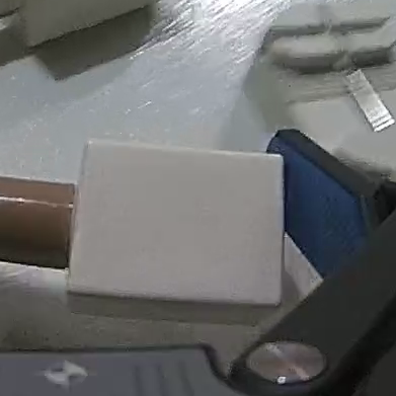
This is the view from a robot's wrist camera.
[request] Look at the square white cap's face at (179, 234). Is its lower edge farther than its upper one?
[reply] no
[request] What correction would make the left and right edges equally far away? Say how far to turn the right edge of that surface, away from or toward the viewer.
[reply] turn it 6° toward the viewer
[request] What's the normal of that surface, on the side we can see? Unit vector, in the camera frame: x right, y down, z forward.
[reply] x=0.12, y=-0.39, z=-0.92
